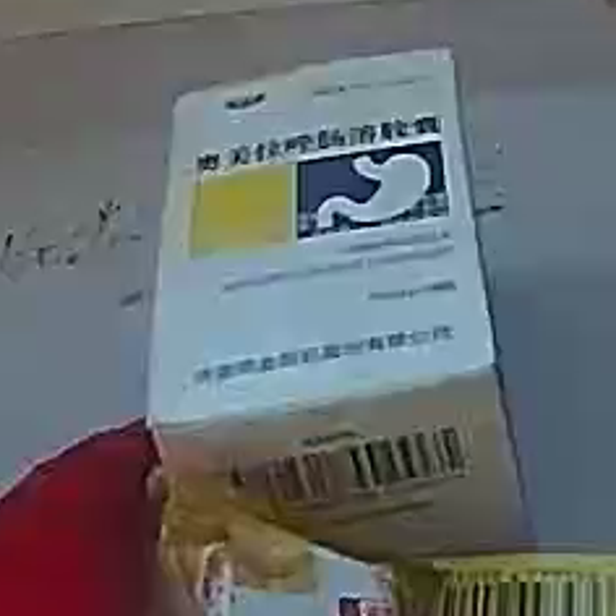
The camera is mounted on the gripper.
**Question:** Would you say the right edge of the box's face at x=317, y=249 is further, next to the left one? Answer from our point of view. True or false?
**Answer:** false

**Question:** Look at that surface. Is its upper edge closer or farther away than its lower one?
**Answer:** farther away

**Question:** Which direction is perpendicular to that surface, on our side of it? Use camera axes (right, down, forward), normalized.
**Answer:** (-0.21, -0.73, -0.65)

